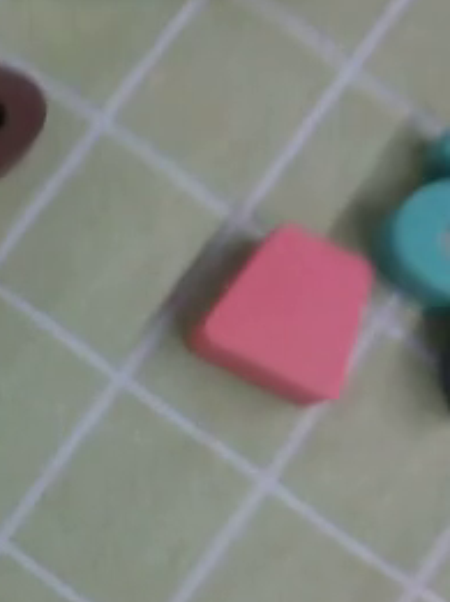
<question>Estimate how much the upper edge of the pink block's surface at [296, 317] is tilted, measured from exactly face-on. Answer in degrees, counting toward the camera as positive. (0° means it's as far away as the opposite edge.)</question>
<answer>-19</answer>
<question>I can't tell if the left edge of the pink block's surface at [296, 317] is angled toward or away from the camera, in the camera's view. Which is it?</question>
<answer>Toward.</answer>
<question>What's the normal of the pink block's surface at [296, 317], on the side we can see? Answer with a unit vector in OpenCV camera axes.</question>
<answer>[0.32, -0.32, -0.89]</answer>
